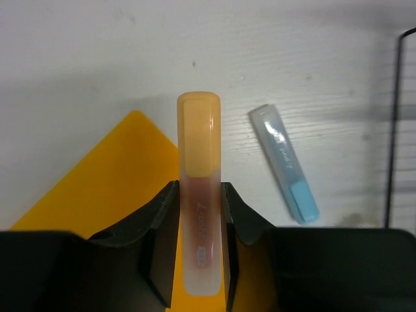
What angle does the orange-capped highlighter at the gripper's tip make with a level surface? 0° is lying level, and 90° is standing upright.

1 degree

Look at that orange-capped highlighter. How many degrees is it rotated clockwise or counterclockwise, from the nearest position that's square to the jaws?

counterclockwise by 1 degree

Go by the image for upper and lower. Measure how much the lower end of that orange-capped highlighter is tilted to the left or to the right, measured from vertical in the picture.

to the right by 2 degrees

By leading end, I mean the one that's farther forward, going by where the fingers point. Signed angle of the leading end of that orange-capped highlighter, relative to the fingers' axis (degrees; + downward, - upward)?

-49

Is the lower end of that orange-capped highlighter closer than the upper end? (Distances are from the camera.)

no

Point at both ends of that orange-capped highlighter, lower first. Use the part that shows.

(204, 295) and (198, 92)

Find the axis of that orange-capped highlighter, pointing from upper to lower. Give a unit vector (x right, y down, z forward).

[0.02, 0.99, 0.15]

